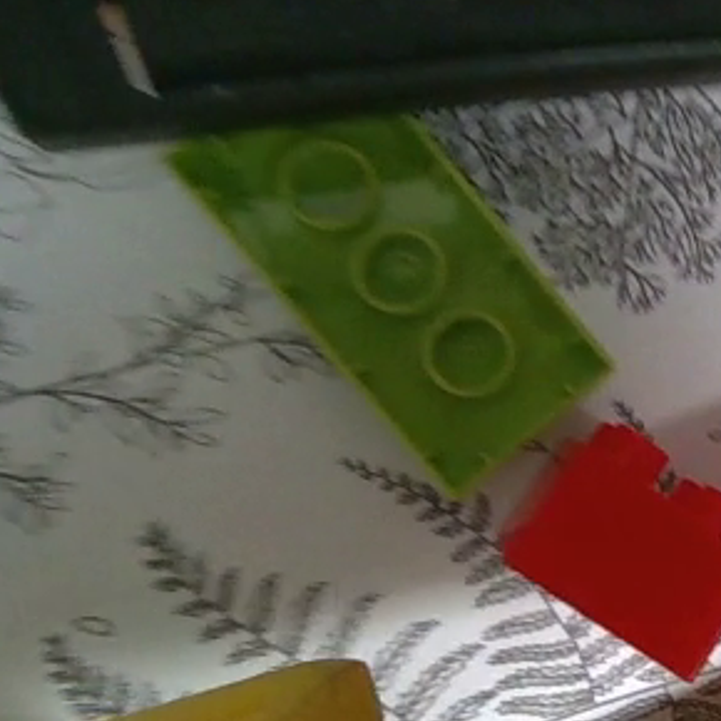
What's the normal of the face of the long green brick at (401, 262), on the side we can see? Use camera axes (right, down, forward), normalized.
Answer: (-0.16, -0.02, -0.99)
